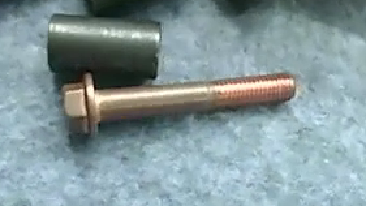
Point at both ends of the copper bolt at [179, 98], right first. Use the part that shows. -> [295, 86] and [64, 110]
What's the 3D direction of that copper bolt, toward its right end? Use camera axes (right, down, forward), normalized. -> (0.97, -0.10, 0.23)
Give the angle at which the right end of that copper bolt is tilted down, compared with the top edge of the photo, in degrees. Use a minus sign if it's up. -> -6
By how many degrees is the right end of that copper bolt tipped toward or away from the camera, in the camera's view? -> away by 14 degrees
